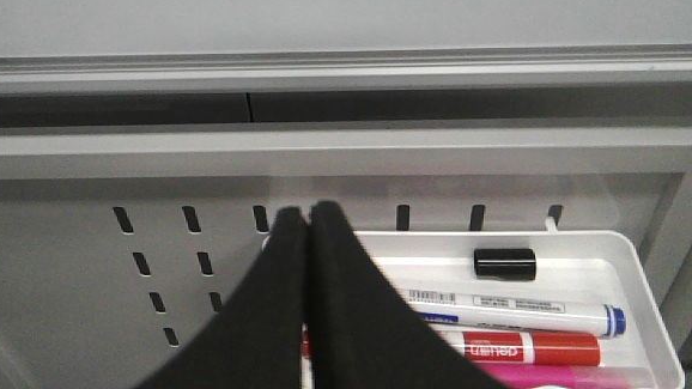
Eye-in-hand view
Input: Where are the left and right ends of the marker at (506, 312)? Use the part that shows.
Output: (400, 304) and (625, 321)
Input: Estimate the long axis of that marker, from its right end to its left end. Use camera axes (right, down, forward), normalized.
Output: (-0.99, -0.04, 0.11)
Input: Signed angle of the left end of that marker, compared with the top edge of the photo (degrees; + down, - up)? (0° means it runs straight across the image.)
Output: -5
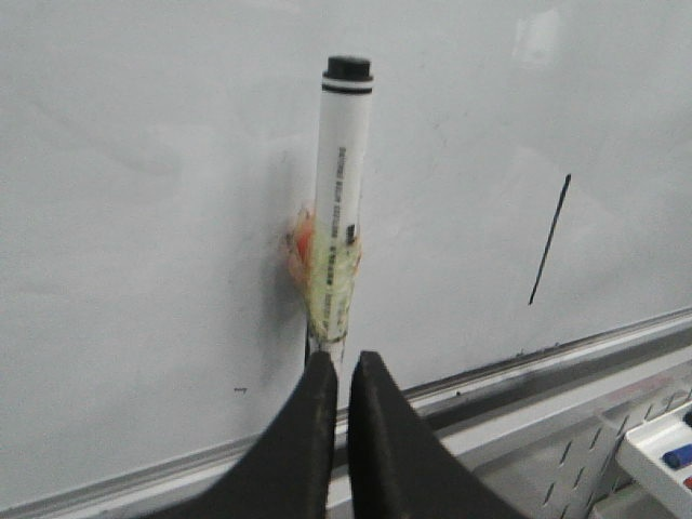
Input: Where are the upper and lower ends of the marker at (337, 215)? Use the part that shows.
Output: (351, 56) and (323, 370)
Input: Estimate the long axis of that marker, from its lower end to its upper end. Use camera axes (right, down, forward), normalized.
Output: (0.09, -0.91, -0.41)
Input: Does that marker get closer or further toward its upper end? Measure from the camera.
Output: closer
